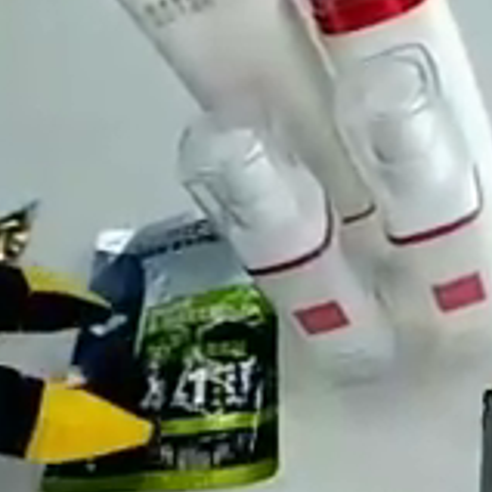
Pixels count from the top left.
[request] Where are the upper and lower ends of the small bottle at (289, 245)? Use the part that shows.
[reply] (199, 119) and (376, 372)
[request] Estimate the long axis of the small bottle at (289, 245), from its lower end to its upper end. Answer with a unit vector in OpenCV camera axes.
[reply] [-0.50, -0.65, -0.58]
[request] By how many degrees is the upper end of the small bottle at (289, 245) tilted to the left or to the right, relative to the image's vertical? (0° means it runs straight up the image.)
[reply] To the left by 35°
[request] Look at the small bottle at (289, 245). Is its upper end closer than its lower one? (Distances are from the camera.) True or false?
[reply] True
